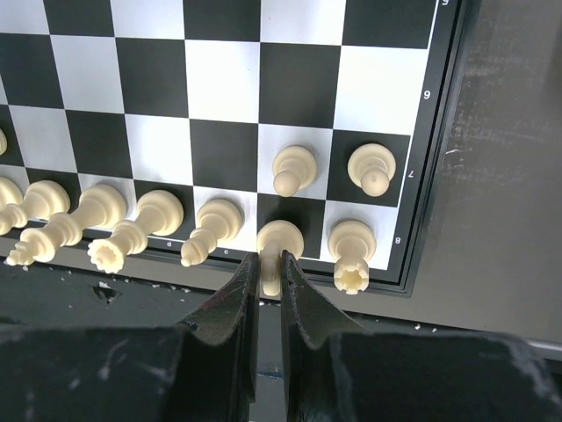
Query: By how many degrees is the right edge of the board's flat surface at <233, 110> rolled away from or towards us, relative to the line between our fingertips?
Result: Towards by 11 deg.
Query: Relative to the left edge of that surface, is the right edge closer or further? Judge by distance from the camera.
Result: Closer.
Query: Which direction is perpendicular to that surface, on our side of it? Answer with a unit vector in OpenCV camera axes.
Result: [-0.19, 0.38, -0.91]
